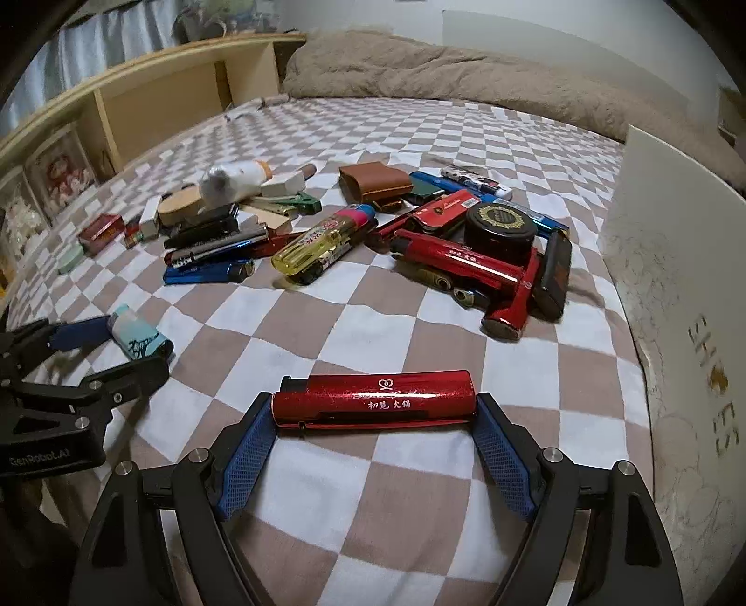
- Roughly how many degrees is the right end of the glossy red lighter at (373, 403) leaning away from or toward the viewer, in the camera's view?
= 0°.
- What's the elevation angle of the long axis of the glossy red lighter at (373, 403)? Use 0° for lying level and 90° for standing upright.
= 2°.
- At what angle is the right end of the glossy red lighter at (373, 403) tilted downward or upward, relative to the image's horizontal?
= 2° up.
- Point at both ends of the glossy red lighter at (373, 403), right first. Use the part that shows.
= (475, 396) and (271, 403)
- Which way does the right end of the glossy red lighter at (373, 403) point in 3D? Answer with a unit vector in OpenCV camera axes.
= [1.00, -0.03, 0.02]
